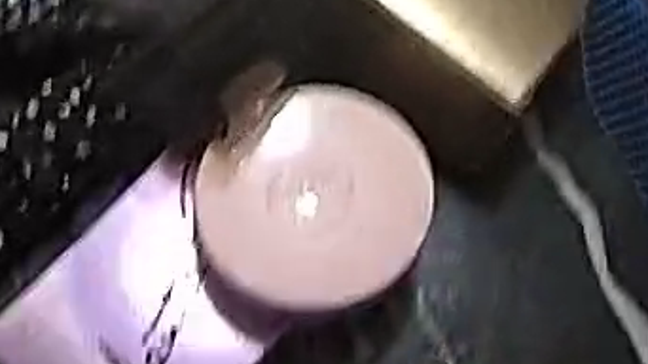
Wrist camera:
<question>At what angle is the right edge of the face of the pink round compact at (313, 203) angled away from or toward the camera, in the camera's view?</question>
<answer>Away by 3 degrees</answer>
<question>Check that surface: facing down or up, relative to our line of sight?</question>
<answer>Up</answer>
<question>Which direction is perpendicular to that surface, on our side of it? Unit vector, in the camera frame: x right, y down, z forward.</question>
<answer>[0.05, -0.33, -0.94]</answer>
